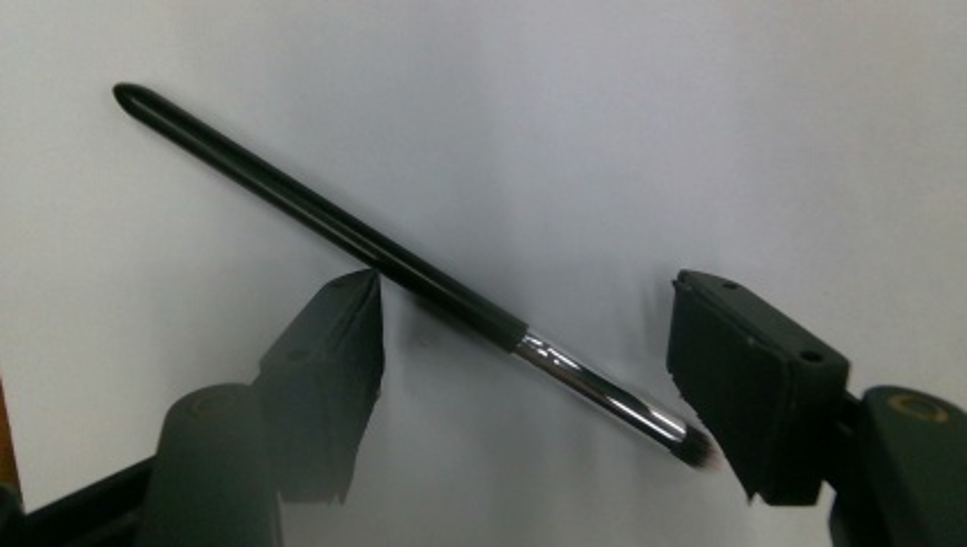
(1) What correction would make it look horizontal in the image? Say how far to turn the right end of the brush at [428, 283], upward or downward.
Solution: Turn it 32° upward
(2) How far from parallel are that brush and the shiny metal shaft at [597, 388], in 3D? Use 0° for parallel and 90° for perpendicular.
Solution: 3°
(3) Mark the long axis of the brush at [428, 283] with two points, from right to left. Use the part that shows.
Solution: [709, 457] and [115, 87]
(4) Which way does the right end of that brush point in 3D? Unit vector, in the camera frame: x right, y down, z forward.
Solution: (0.85, 0.53, 0.03)
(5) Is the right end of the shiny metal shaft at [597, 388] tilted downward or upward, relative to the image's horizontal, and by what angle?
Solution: 31° downward
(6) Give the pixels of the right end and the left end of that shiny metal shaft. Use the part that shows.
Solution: [683, 440] and [520, 340]
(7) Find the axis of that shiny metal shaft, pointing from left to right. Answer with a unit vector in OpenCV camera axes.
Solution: (0.85, 0.52, -0.02)
